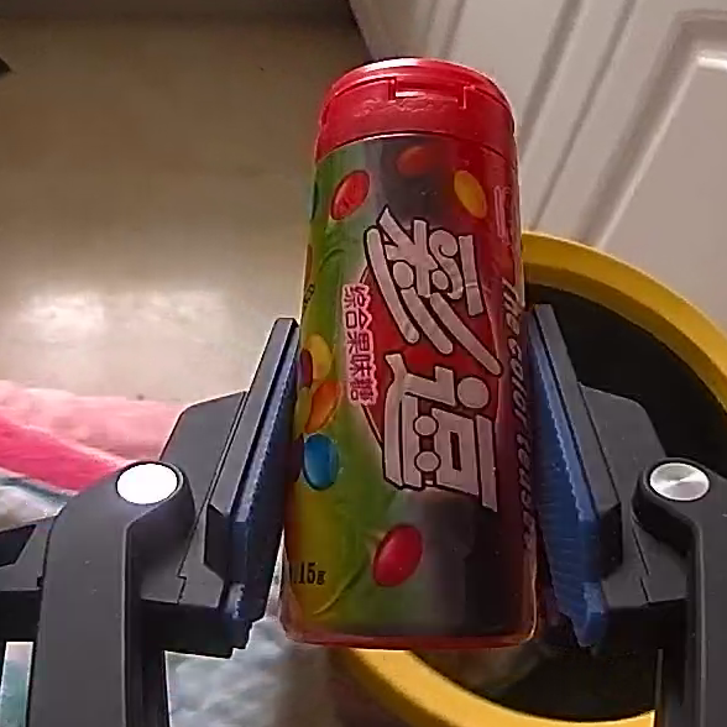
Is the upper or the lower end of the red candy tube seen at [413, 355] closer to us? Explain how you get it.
Ends: lower [410, 648]; upper [414, 59]
Axis, upper to lower (right, down, forward): x=-0.03, y=0.97, z=-0.25
Result: Lower
